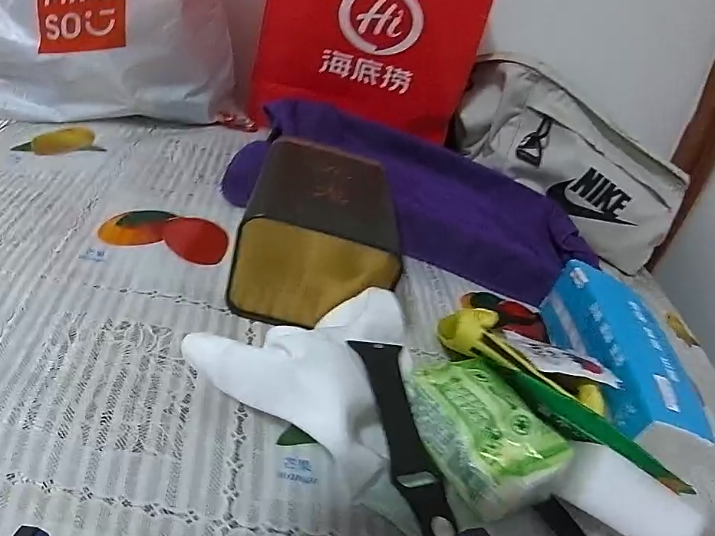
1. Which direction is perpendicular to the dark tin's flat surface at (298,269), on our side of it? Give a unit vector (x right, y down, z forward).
[0.00, 0.54, -0.84]
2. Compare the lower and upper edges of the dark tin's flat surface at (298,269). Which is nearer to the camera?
The upper edge
